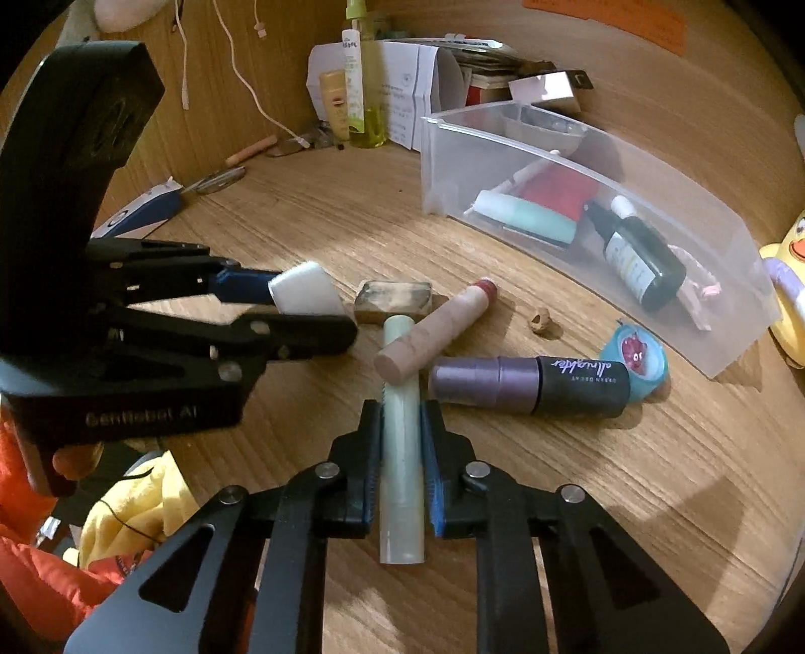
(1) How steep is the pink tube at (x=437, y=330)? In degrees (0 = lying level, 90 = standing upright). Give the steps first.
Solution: Ends: left (x=381, y=376); right (x=493, y=282)
Axis, right to left (right, down, forward): x=-0.65, y=0.48, z=-0.59
Up: x=-0.02, y=-0.62, z=-0.78
Result: 10°
